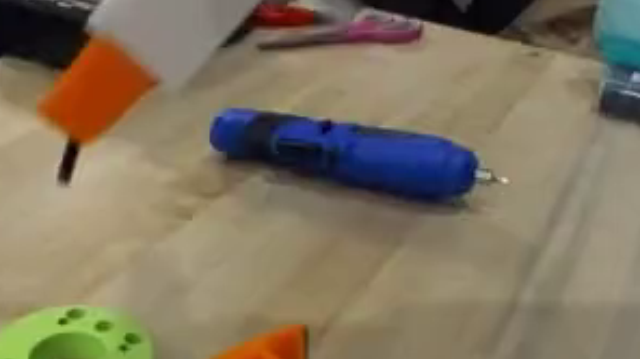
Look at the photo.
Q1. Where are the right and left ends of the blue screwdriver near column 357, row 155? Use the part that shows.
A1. column 504, row 184 and column 211, row 126

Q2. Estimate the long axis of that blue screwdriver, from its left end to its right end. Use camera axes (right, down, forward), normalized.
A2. [0.95, 0.20, -0.25]

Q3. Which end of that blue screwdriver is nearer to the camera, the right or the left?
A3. The right end

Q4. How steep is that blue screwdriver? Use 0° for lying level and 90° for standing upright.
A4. 1 deg

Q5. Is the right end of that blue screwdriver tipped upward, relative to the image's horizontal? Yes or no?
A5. No

